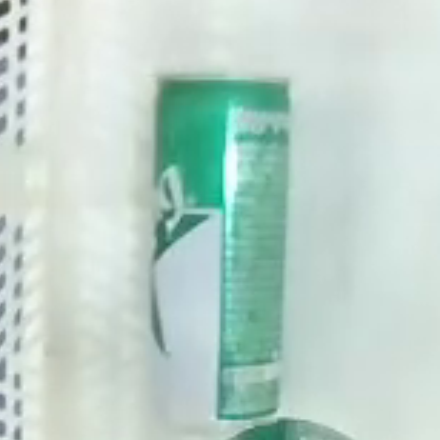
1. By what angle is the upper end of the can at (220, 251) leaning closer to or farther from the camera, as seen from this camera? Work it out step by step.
Ends: upper (219, 78); lower (221, 424)
Axis, lower to upper (right, down, forward): (-0.01, -1.00, -0.05)
Result: 4 deg closer to the camera
